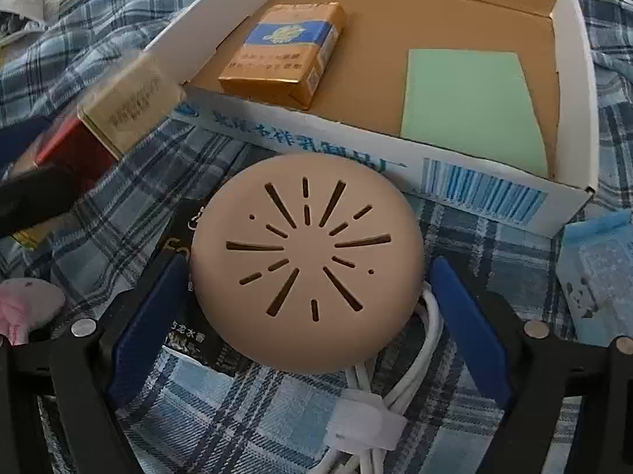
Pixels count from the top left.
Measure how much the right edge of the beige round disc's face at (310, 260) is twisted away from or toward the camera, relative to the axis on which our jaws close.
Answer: 2° toward the camera.
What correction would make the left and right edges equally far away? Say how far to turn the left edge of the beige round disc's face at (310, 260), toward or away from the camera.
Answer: Turn it 1° toward the camera.
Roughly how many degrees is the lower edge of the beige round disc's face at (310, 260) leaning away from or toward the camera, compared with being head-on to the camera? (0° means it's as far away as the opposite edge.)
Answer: 19° toward the camera.
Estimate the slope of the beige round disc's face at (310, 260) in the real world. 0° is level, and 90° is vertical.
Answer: 10°.
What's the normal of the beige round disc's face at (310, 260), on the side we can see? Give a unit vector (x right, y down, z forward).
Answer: [0.00, -0.39, -0.92]
